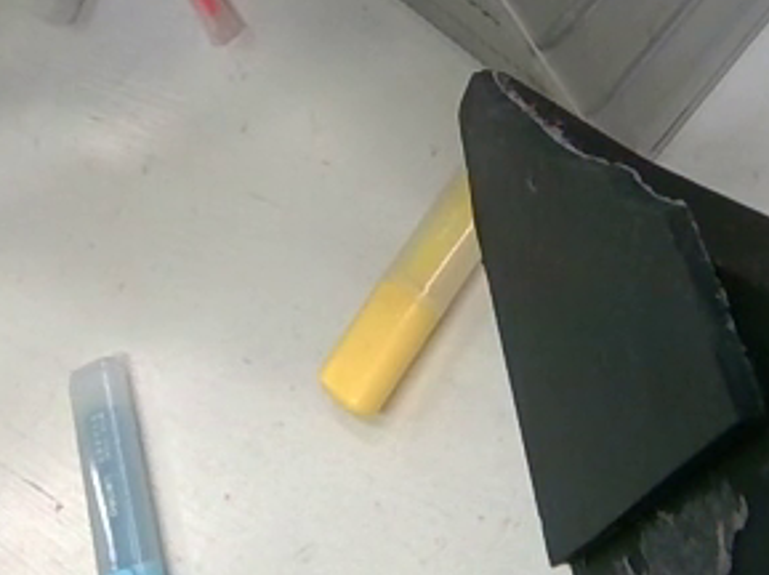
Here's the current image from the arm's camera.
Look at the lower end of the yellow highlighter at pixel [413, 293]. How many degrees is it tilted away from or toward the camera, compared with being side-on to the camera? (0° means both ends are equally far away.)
toward the camera by 3 degrees
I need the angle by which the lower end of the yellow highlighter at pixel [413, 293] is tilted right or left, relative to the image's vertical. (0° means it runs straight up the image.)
left by 31 degrees
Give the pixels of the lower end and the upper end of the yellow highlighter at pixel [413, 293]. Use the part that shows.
[344, 406] and [479, 184]
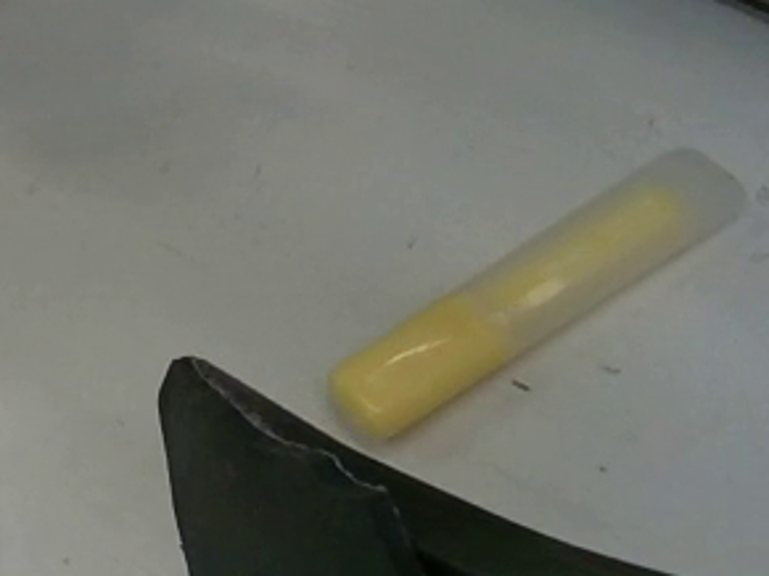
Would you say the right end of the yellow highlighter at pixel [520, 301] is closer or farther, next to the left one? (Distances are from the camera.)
farther
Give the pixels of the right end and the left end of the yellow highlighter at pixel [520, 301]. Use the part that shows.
[727, 169] and [342, 415]
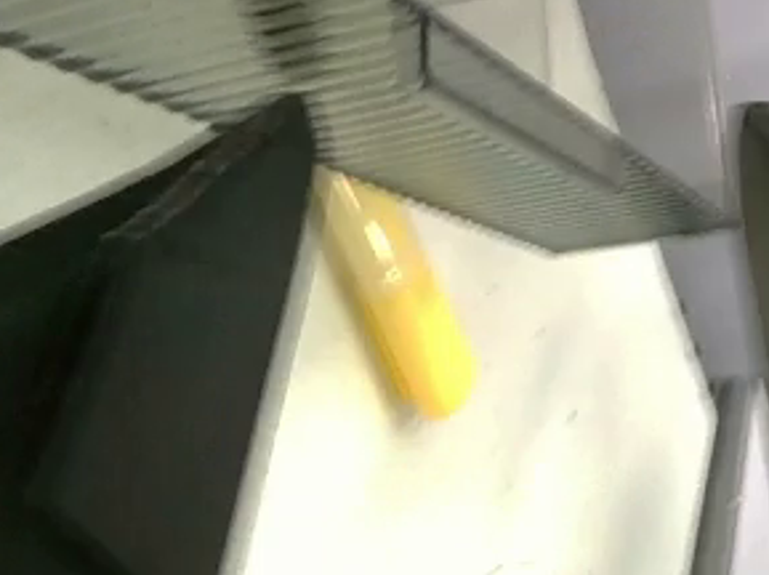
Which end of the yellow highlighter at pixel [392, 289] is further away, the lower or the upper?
the lower end
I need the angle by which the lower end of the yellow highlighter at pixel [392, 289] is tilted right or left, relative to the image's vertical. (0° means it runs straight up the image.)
right by 26 degrees
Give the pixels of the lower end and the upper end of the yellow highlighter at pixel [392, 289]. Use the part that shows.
[453, 412] and [334, 170]
